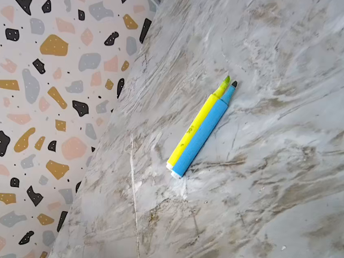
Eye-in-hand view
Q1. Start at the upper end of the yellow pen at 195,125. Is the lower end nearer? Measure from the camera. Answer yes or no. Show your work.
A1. Ends: lower 167,167; upper 228,76
Axis, upper to lower (right, down, forward): (-0.58, 0.80, -0.13)
Result: Yes.

